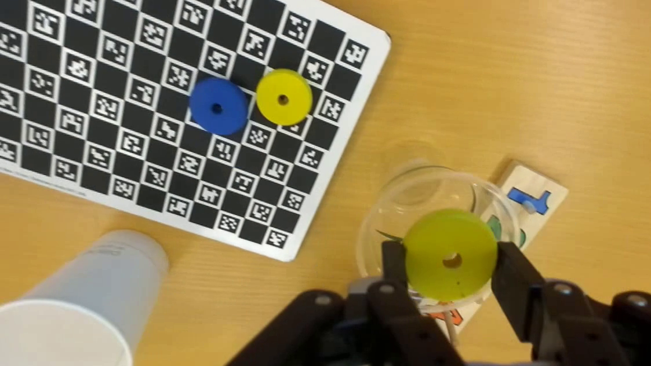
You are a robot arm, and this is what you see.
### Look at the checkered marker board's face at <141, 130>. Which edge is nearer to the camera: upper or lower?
Upper.

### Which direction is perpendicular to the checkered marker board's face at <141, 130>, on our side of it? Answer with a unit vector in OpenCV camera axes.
[-0.05, 0.45, -0.89]

